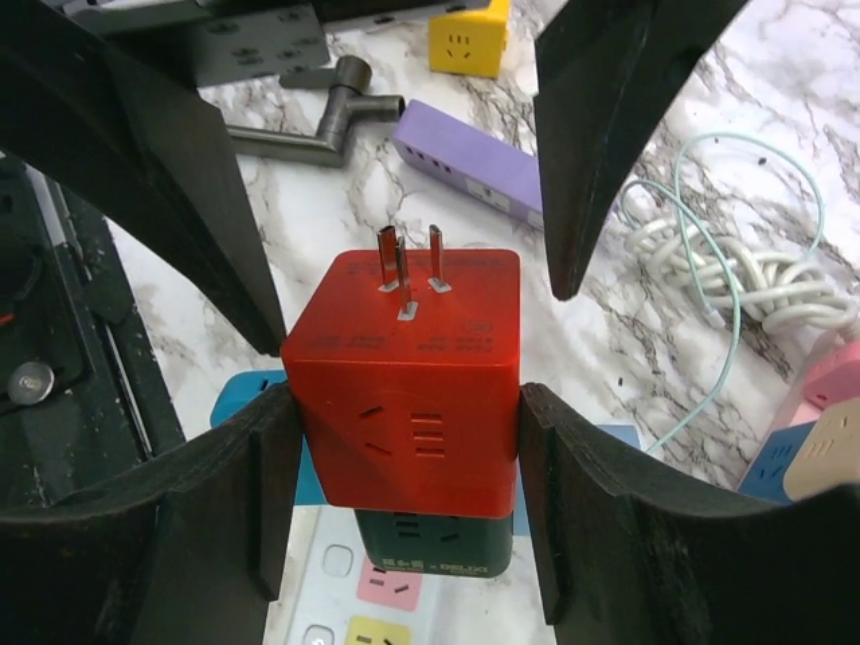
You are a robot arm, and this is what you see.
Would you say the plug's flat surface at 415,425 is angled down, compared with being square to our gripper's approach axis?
No
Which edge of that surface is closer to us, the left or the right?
Right
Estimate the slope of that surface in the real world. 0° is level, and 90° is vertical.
53°
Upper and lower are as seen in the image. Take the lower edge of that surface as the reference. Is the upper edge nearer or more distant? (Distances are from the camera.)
Nearer
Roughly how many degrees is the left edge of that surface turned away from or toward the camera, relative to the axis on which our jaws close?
Away by 8°
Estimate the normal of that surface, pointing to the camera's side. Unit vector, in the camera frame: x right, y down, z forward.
(-0.13, 0.56, -0.82)
